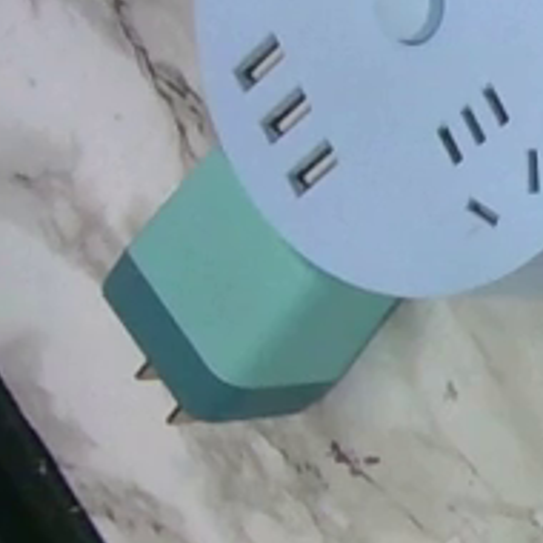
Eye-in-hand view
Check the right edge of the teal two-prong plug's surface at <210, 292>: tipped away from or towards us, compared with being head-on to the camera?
towards
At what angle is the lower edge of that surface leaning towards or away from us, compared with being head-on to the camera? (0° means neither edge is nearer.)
2 deg away
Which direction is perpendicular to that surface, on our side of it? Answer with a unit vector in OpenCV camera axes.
[-0.77, 0.01, -0.63]
